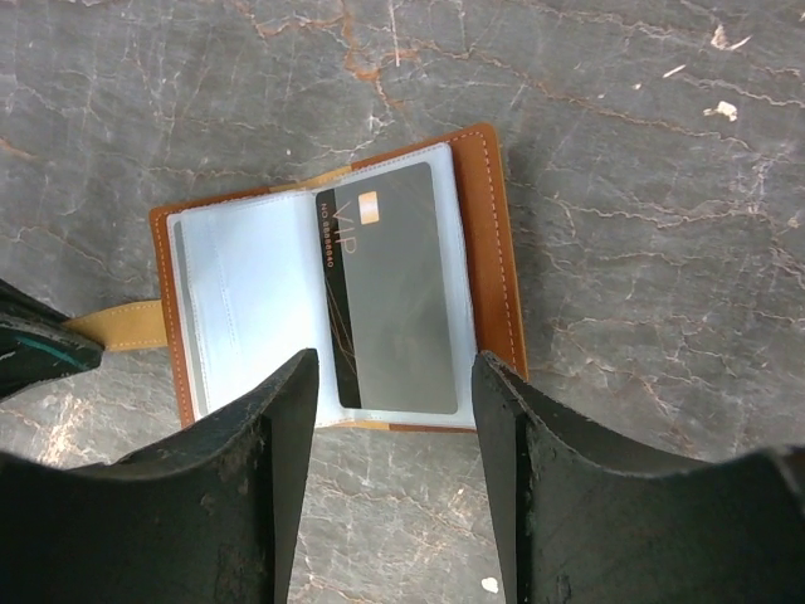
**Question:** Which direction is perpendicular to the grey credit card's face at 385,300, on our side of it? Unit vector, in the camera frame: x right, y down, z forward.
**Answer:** [-0.54, 0.13, -0.83]

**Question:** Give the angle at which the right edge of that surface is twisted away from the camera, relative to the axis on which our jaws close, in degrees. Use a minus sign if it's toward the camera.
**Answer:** -34

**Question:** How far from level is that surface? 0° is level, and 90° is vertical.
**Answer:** 22°

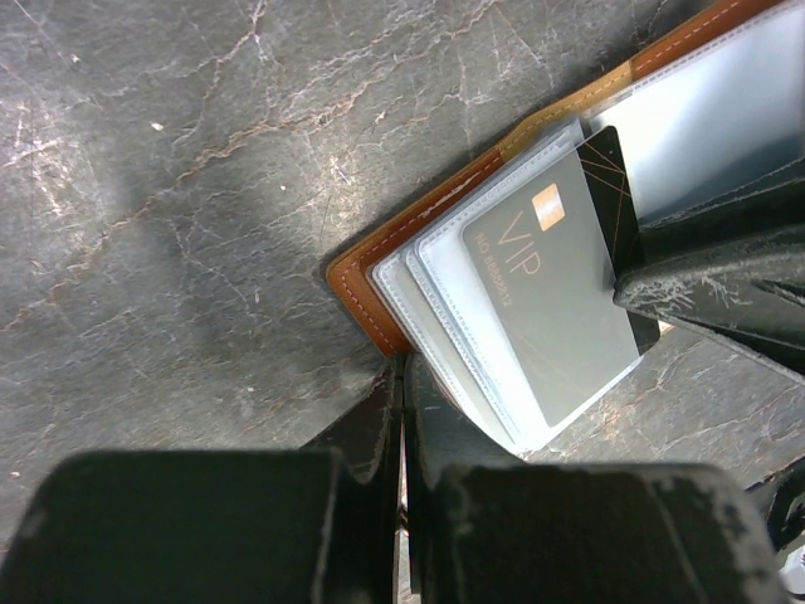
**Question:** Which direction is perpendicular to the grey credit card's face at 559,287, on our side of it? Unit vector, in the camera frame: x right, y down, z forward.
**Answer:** [0.36, 0.38, -0.85]

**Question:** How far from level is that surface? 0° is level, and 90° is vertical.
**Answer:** 1°

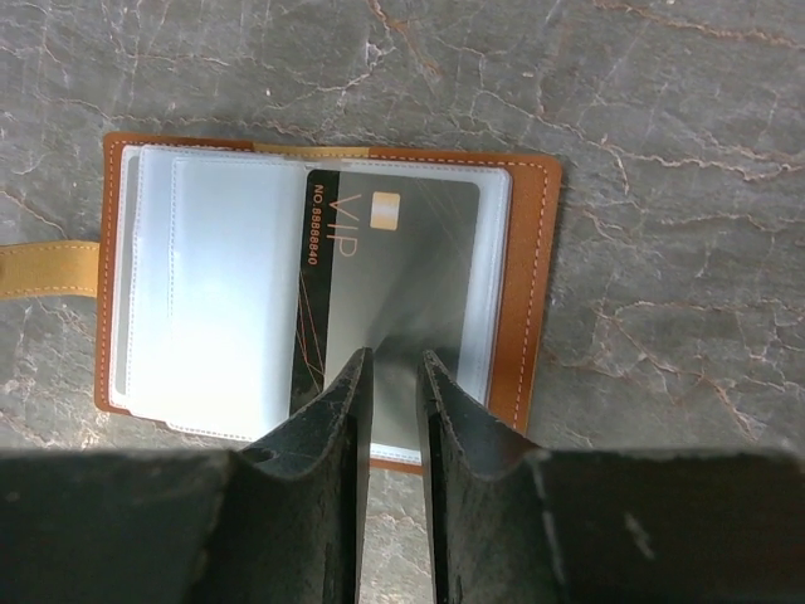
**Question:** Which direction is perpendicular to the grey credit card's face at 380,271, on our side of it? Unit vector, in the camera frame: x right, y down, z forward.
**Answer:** [-0.18, 0.13, -0.97]

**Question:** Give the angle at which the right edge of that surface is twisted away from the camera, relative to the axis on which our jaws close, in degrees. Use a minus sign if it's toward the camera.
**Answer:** -11

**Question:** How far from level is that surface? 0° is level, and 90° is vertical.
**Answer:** 6°

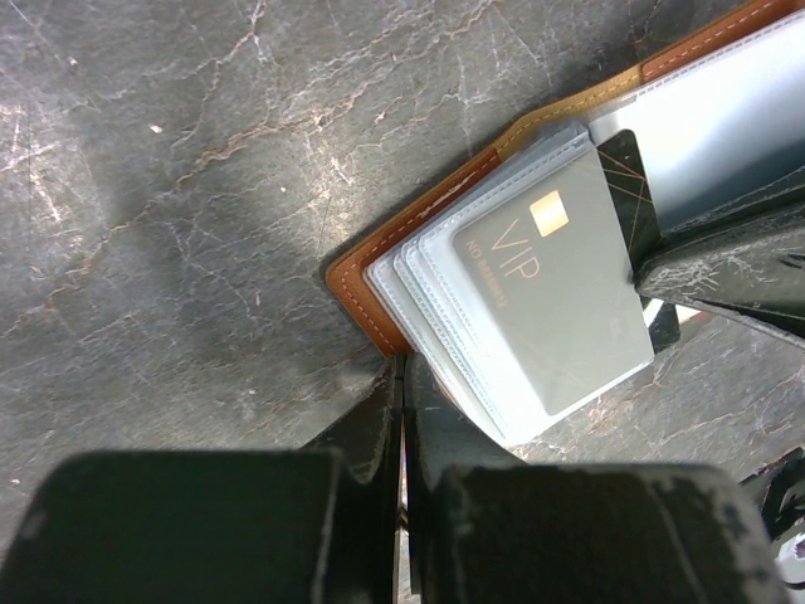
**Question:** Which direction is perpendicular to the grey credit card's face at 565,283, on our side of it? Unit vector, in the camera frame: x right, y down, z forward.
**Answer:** [0.27, 0.44, -0.86]

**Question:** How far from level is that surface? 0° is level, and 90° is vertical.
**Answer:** 8°

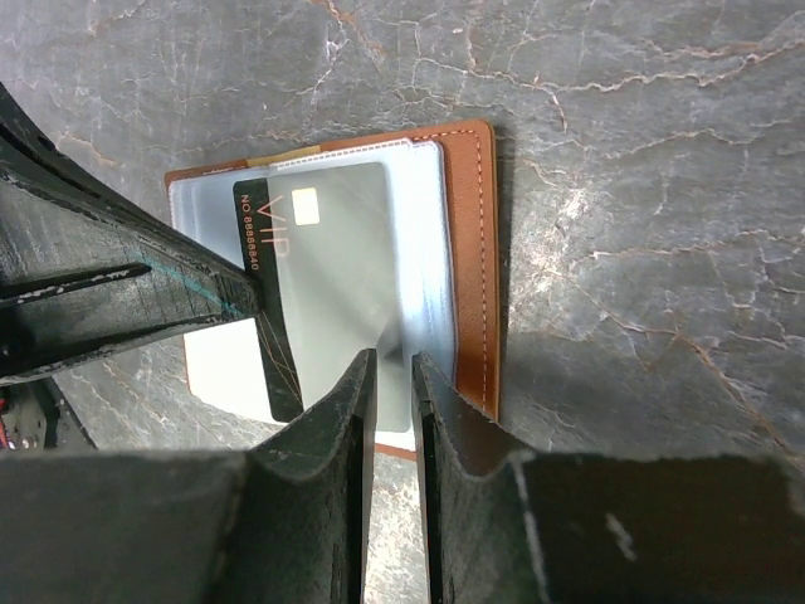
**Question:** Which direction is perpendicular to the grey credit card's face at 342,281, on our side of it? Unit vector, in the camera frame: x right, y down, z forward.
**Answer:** [-0.42, 0.16, -0.89]

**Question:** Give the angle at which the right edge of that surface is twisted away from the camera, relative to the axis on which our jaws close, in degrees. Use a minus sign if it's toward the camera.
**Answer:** -26

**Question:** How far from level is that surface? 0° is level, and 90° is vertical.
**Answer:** 12°

